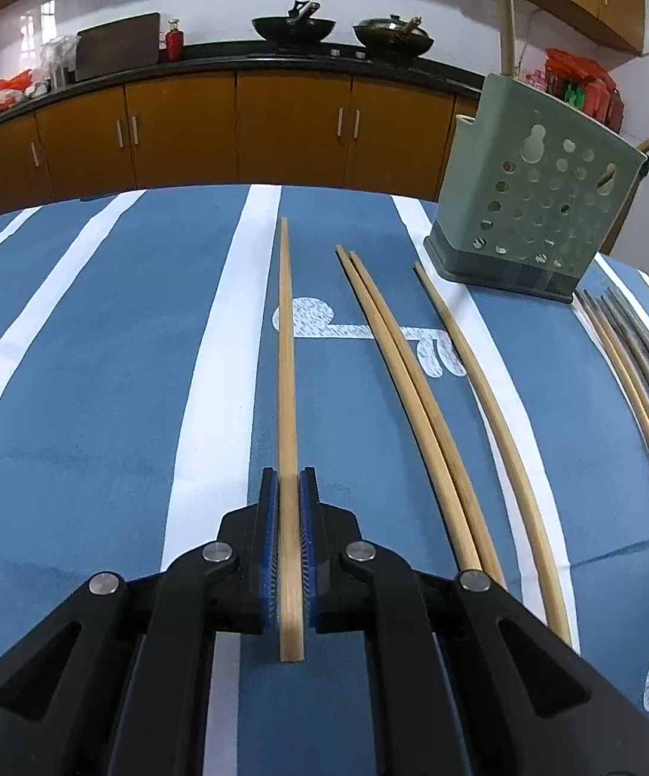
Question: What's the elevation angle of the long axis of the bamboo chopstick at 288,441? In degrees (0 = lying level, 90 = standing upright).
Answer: 2°

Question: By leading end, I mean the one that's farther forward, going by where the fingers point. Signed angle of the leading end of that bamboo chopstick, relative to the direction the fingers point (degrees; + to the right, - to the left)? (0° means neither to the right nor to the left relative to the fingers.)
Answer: -1

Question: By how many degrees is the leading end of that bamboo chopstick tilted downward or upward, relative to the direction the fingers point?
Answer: 35° up

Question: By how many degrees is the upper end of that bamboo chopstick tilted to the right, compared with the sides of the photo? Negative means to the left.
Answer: -1

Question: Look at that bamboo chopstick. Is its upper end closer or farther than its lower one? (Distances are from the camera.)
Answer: Farther

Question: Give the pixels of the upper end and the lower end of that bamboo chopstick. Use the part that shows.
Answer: 283,218 and 293,661

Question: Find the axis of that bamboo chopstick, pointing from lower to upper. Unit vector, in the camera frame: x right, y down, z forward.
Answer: [-0.08, -0.77, 0.64]

